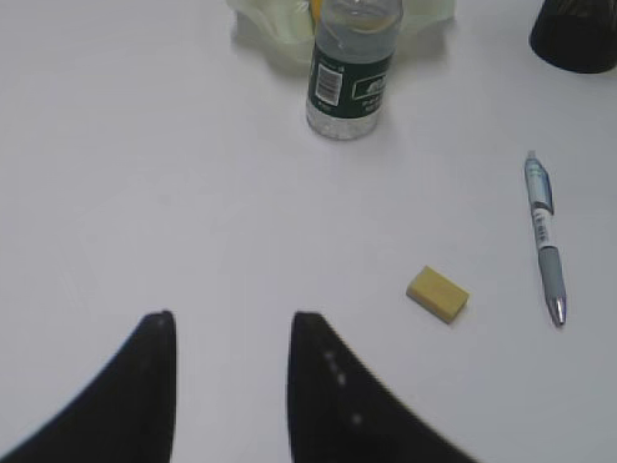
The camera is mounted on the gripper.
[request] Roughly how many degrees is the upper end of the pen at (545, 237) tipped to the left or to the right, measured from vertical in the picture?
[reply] left by 9 deg
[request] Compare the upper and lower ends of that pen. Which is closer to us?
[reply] lower
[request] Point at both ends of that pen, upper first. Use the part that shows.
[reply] (532, 151) and (559, 327)
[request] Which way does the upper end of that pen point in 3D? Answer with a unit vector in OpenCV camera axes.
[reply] [0.12, -0.79, 0.61]
